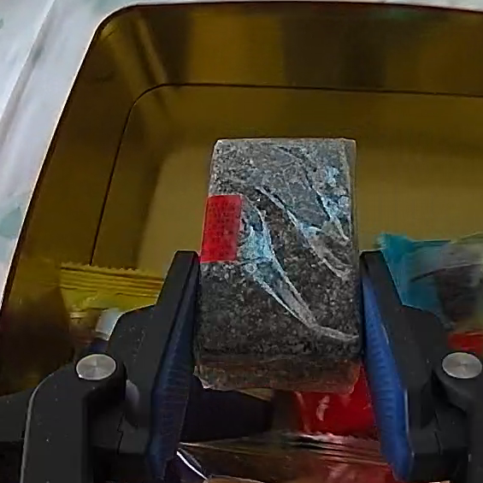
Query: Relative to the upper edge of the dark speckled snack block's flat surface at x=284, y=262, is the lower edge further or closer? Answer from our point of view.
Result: Closer
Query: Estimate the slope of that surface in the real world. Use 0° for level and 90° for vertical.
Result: 7°
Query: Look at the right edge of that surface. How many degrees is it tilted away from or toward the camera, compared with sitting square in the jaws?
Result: Away from the camera by 2°
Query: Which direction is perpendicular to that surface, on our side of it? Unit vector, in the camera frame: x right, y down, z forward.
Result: (-0.01, -0.41, -0.91)
